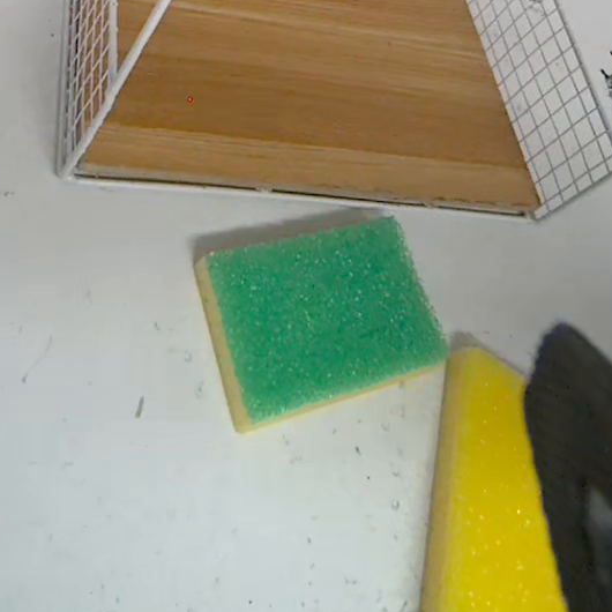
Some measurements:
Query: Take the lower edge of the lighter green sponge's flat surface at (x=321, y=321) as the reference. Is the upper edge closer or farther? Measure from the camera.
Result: farther
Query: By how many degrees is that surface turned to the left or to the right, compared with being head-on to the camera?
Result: right by 30 degrees
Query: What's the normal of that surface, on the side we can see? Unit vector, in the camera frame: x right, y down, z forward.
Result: x=0.47, y=-0.29, z=-0.83
